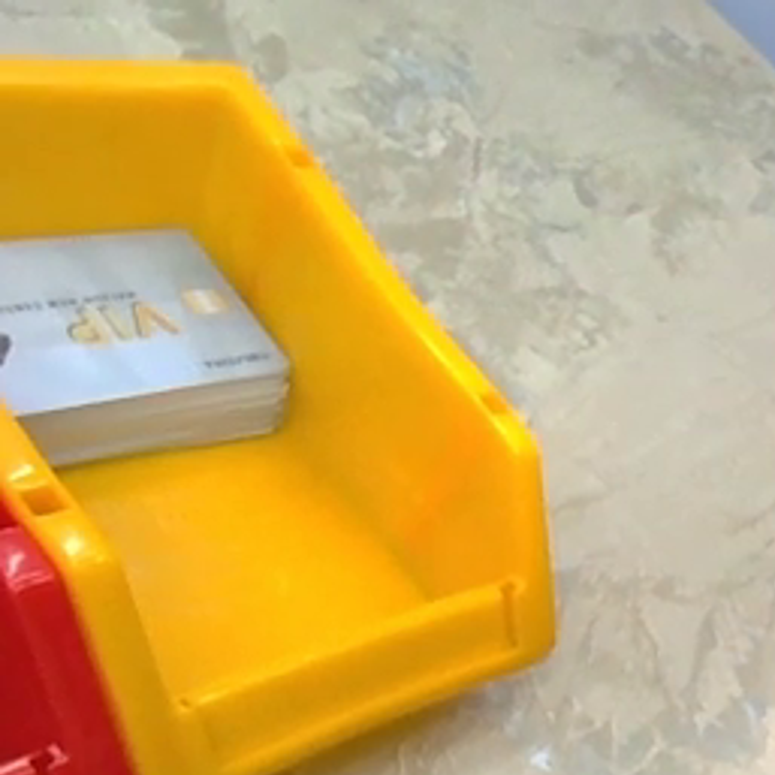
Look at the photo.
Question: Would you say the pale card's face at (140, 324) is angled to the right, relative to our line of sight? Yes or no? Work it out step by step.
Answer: Normal (right, down, forward): (0.28, -0.64, -0.72)
Result: yes

